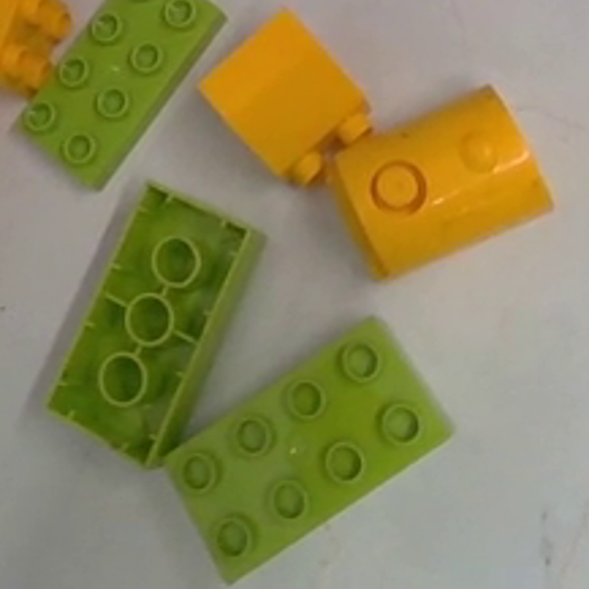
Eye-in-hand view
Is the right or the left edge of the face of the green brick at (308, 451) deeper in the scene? the left edge
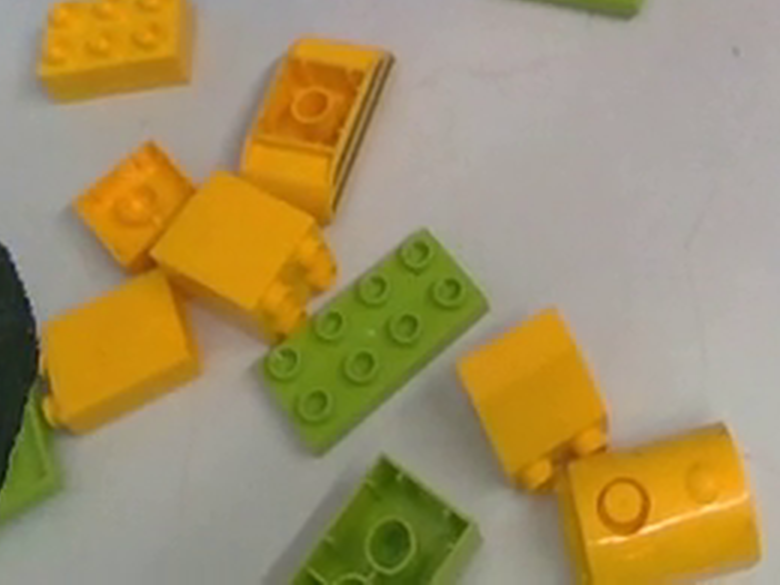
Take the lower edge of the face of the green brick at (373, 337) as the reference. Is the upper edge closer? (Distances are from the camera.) nope
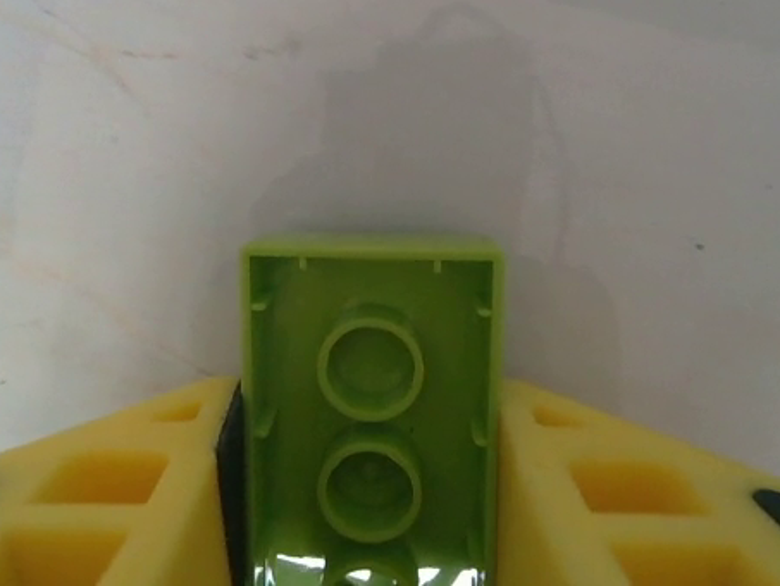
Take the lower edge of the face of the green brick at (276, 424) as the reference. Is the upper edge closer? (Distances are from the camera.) yep
